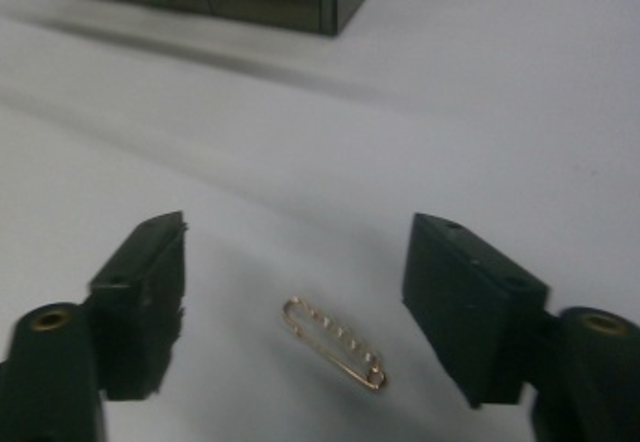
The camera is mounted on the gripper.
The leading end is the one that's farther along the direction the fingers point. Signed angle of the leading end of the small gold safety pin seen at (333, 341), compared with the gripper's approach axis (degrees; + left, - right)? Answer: 49
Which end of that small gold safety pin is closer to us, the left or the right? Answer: Right
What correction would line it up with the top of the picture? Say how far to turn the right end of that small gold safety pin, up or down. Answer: Turn it up by 37°
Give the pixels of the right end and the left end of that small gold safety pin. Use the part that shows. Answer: (387, 382) and (284, 303)
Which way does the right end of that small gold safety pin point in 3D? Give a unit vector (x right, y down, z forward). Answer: (0.79, 0.48, -0.37)
